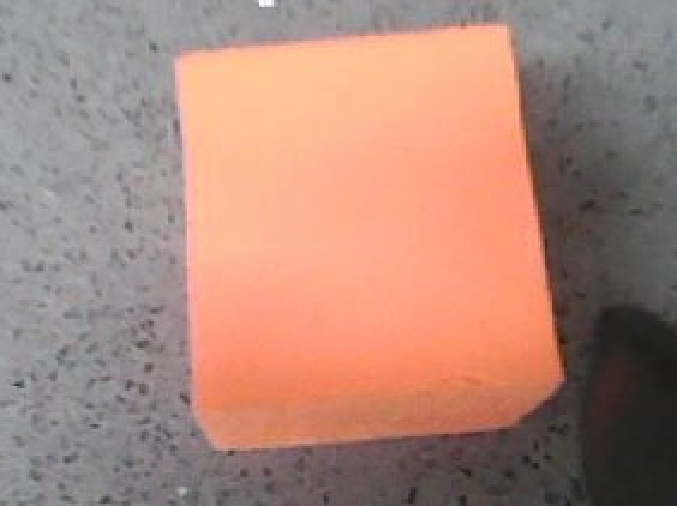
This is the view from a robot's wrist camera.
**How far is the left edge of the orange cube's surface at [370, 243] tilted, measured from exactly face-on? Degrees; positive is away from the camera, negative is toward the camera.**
-3

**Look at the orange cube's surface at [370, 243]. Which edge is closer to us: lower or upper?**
Lower

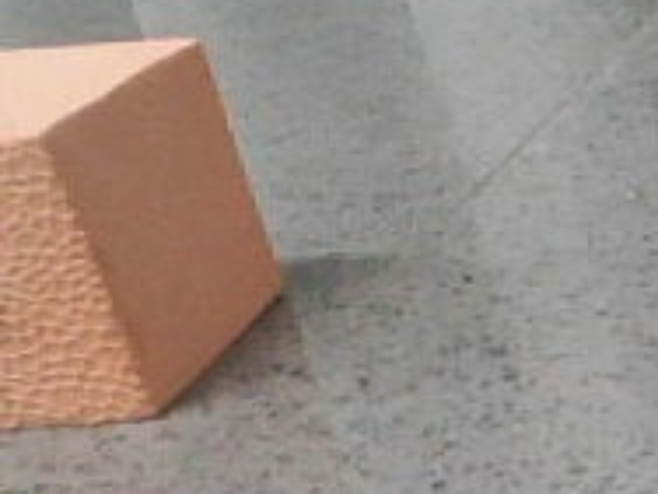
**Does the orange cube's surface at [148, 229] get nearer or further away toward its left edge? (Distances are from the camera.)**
Nearer

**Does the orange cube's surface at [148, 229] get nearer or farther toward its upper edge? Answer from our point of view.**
Farther

